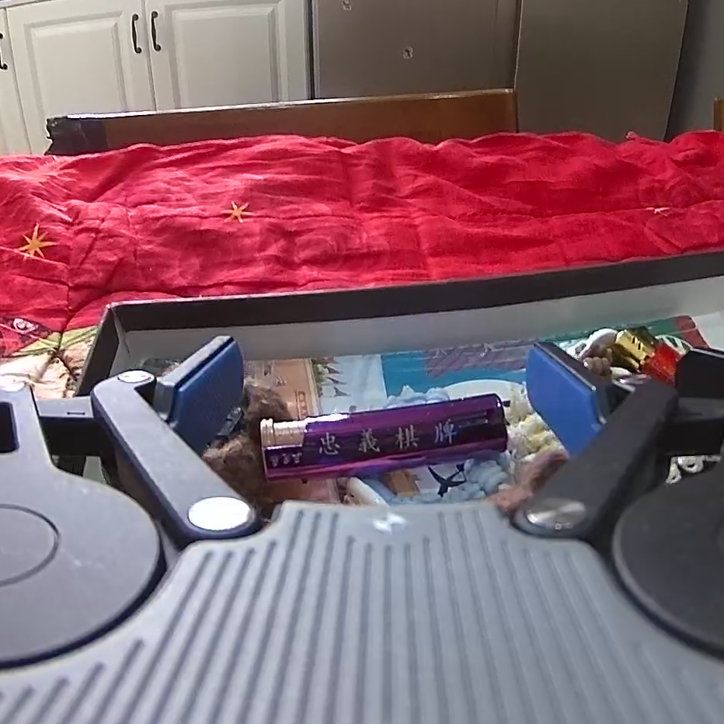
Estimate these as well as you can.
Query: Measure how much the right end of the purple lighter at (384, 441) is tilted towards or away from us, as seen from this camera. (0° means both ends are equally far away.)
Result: 6° away from us
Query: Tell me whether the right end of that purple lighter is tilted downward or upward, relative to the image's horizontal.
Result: upward
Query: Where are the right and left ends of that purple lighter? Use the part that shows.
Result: (507, 420) and (261, 455)
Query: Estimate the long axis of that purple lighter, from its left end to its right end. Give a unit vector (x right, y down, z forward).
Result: [0.99, -0.13, 0.08]
